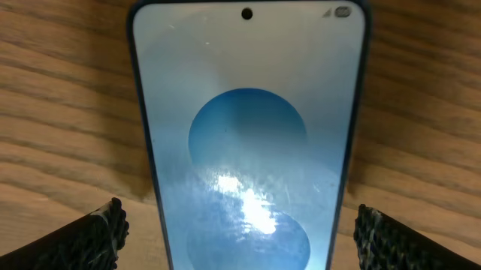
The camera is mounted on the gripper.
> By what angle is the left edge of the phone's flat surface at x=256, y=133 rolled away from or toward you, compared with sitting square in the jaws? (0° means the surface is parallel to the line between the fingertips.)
0 degrees.
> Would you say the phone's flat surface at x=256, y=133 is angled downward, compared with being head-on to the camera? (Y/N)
Y
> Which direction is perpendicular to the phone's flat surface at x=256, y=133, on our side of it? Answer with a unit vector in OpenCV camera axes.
(-0.01, 0.37, -0.93)
